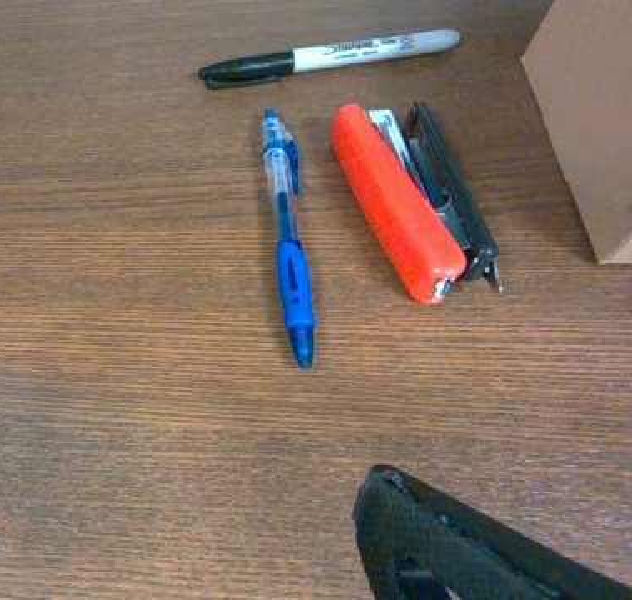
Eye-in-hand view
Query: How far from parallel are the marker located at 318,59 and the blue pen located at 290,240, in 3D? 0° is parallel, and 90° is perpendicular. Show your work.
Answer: Ends: right 459,35; left 199,78
Axis, left to right (right, down, forward): (0.96, -0.12, 0.26)
Other ends: upper 274,108; lower 304,369
Other axis, lower to upper: (-0.11, -0.83, 0.54)
Result: 82 degrees
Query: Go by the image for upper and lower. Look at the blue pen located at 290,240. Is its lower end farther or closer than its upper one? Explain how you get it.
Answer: Ends: lower 304,369; upper 274,108
Axis, upper to lower (right, down, forward): (0.11, 0.83, -0.54)
Result: Closer
